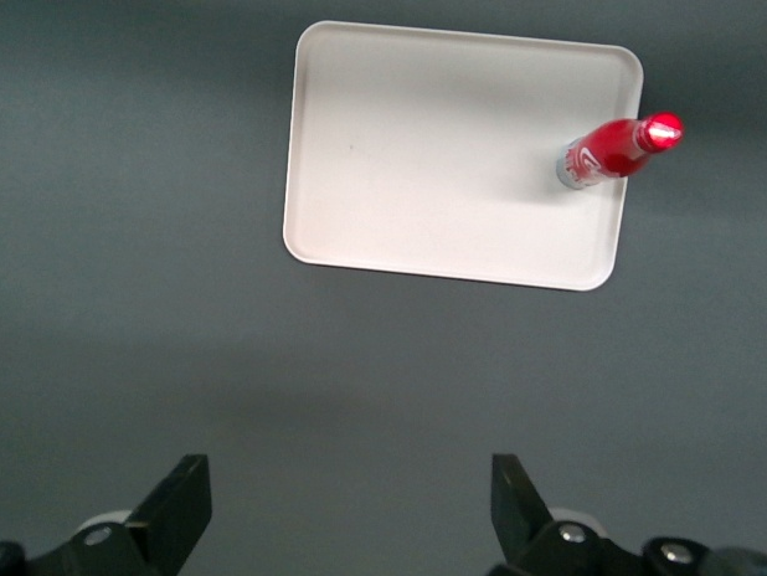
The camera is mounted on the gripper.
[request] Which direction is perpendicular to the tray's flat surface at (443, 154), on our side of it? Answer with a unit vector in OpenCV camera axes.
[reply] x=-0.02, y=0.12, z=-0.99
